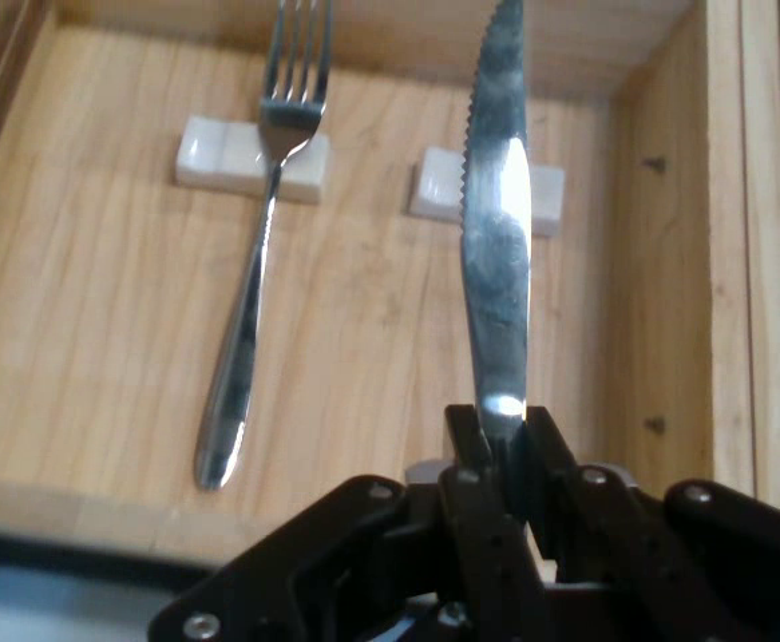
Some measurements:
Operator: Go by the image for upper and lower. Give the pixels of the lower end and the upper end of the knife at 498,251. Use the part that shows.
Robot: 502,488 and 496,1
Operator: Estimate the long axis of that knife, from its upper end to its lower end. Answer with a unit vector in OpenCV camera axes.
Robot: [0.02, 1.00, 0.04]
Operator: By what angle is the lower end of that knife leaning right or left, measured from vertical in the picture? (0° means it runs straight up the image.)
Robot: right by 1°
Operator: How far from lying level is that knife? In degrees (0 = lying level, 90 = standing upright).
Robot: 24°
